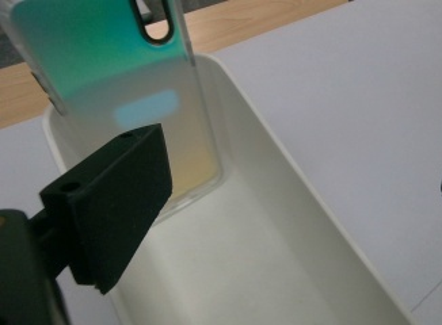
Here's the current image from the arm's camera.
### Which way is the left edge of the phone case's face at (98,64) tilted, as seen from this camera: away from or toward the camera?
toward

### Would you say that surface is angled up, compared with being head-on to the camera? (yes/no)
no

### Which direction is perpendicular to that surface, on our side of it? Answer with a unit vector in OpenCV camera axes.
x=0.50, y=0.64, z=-0.58

